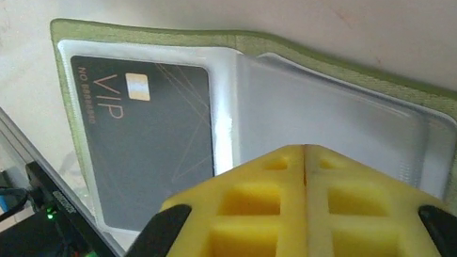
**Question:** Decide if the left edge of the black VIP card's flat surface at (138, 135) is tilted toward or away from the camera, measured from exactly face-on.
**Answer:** Away from the camera.

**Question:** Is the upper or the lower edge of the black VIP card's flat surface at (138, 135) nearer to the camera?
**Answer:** The upper edge.

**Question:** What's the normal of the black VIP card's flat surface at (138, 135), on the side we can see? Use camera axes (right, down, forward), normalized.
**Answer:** [-0.30, 0.55, -0.78]

